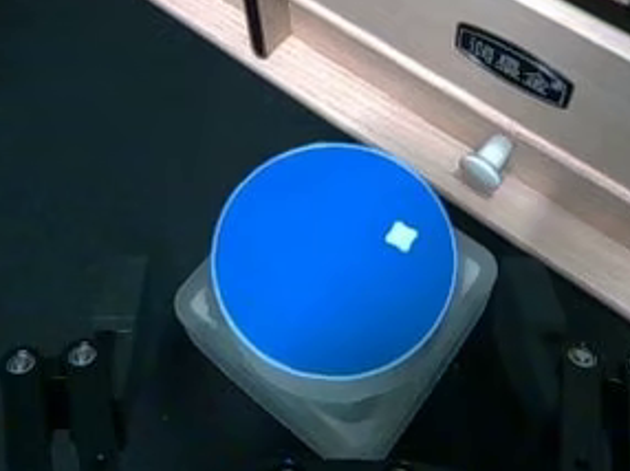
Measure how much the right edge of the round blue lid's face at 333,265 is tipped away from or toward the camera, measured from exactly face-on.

3 degrees toward.

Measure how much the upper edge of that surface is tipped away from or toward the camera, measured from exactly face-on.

22 degrees away.

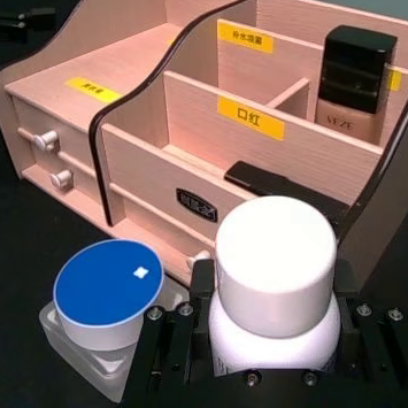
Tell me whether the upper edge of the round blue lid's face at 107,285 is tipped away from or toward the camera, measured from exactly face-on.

Away.

